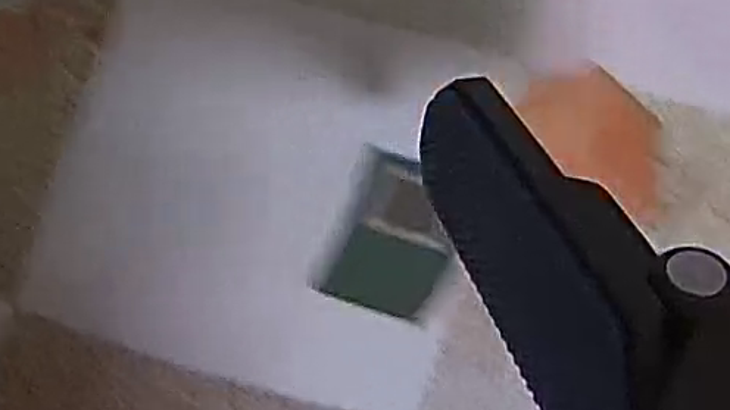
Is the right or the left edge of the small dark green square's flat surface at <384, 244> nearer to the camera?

left

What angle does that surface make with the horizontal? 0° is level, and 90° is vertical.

0 deg

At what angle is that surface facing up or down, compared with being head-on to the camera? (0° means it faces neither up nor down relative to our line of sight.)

down by 4 deg

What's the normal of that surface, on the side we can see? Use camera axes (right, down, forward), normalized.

x=0.15, y=0.02, z=-0.99

